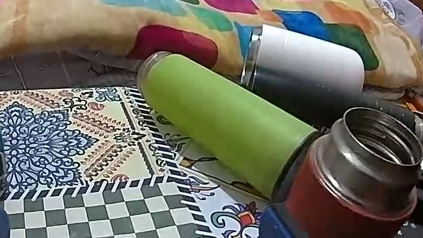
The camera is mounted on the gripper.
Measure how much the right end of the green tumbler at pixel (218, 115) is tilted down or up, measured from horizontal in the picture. down by 36°
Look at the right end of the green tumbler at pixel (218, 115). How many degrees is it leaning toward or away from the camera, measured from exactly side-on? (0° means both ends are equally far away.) toward the camera by 33°
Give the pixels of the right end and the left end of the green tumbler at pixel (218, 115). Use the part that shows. (292, 171) and (144, 62)
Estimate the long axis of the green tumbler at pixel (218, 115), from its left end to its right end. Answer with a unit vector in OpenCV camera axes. (0.69, 0.51, -0.51)
